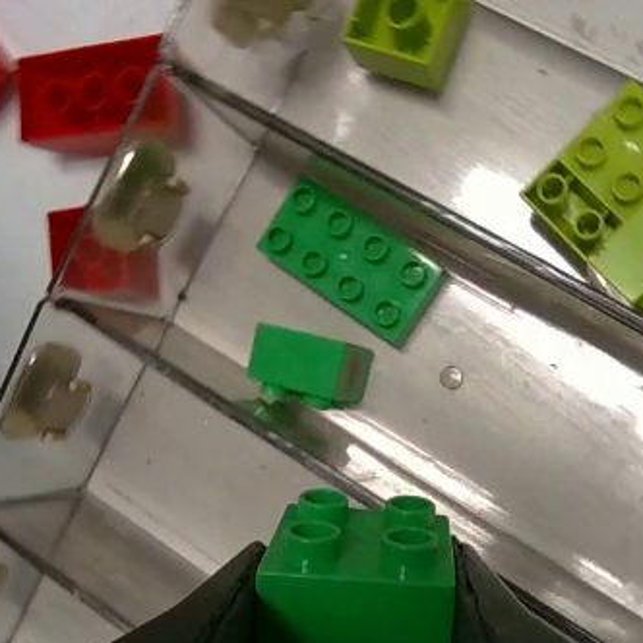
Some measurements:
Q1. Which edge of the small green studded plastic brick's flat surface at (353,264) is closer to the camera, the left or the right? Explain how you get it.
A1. Normal (right, down, forward): [-0.36, -0.14, -0.92]
Result: Right.

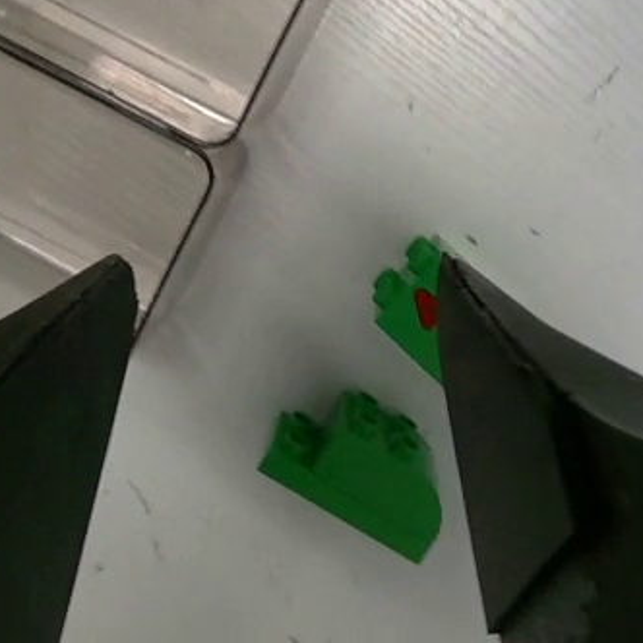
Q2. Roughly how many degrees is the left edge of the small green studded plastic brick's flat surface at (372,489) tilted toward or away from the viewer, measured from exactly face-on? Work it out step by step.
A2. Normal (right, down, forward): [-0.06, 0.27, -0.96]
Result: 0°.

